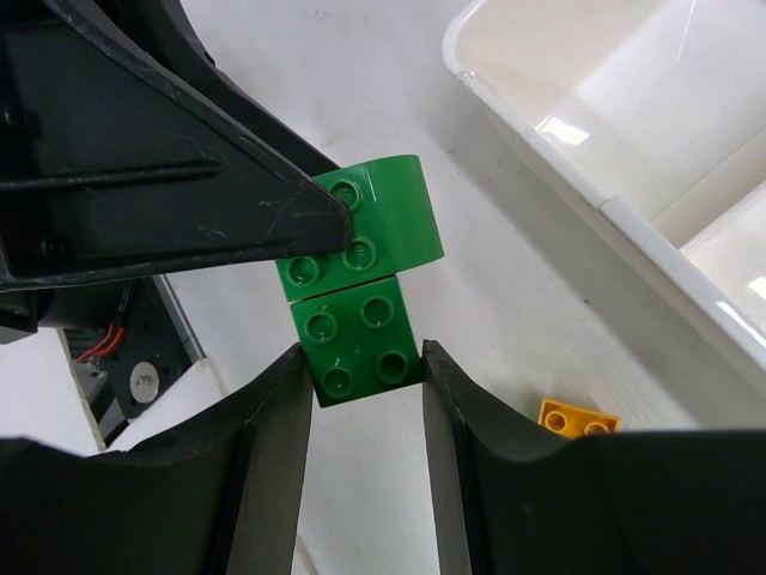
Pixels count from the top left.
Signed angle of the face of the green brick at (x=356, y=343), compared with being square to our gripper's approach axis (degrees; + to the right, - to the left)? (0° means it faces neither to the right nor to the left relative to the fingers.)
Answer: 0
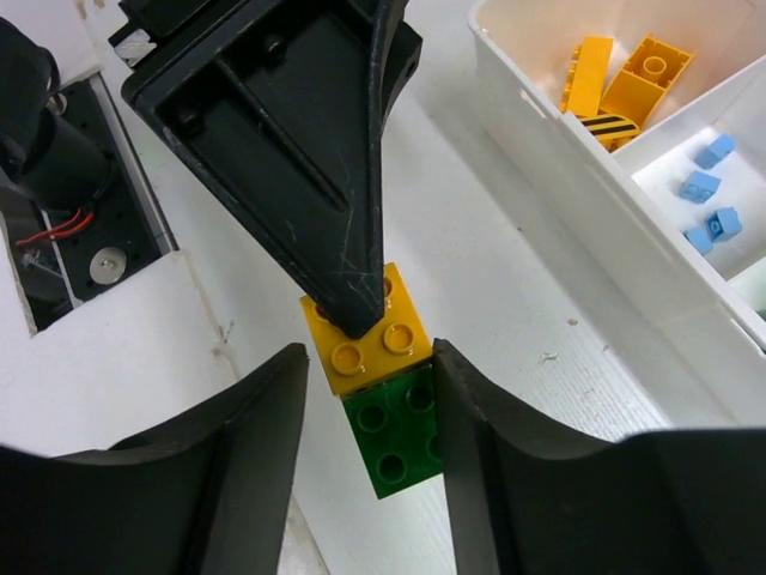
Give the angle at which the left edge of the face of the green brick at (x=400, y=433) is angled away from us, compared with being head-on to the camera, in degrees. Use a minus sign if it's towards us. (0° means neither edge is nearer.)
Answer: -5
